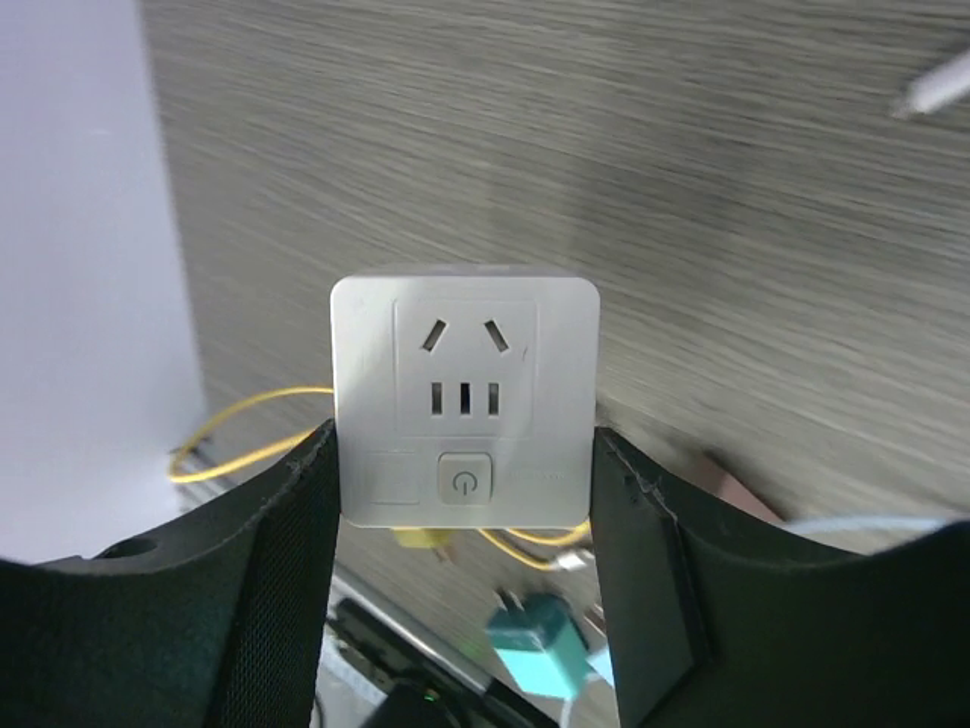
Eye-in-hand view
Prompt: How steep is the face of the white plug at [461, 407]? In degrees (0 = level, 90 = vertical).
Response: 35 deg

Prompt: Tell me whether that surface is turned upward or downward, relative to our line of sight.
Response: Down

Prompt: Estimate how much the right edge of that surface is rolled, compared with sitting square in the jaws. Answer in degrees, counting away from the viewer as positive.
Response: -4

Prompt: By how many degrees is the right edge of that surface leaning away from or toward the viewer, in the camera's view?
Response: Toward by 6 deg

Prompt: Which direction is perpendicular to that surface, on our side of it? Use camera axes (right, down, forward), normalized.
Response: (-0.06, 0.22, -0.97)

